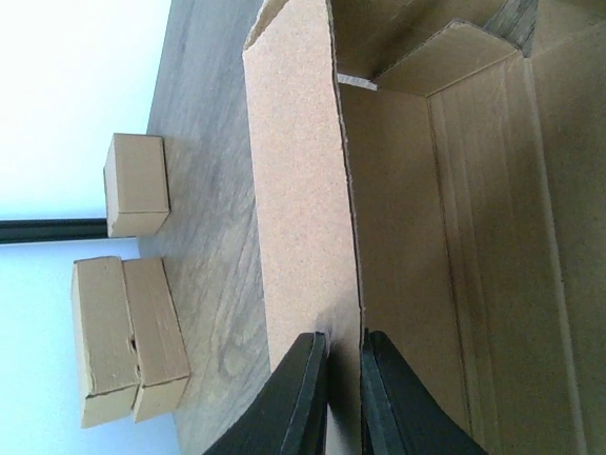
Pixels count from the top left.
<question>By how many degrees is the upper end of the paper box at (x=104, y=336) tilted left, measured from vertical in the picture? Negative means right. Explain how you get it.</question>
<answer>Ends: upper (x=98, y=257); lower (x=109, y=421)
Result: 4</answer>
